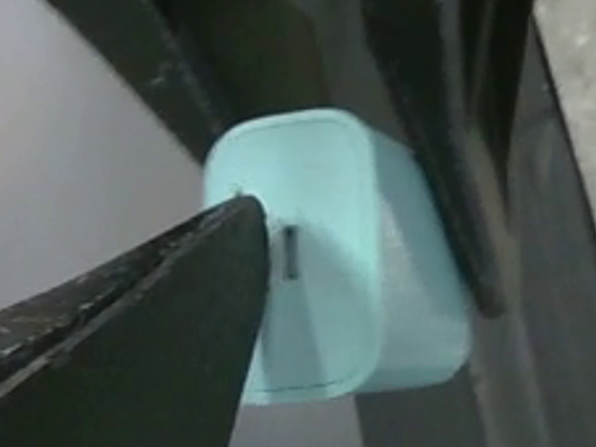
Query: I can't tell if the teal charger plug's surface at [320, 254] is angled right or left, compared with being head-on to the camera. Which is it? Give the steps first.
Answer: Normal (right, down, forward): x=-0.39, y=-0.18, z=-0.90
Result: Left.
